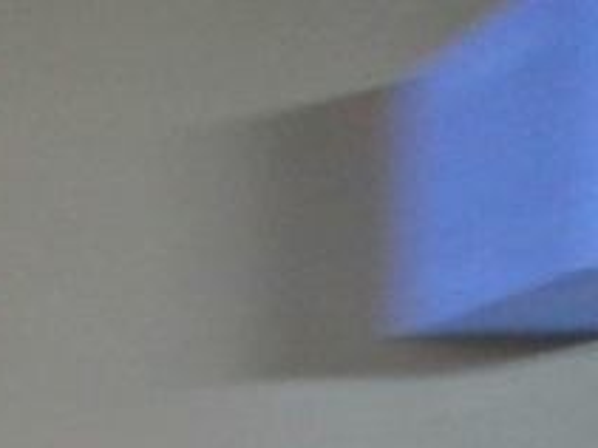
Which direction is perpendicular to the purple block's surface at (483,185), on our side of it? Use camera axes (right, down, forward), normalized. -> (-0.90, 0.09, -0.42)
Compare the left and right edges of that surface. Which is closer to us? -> the right edge
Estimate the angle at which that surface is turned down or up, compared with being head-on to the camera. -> down by 7 degrees
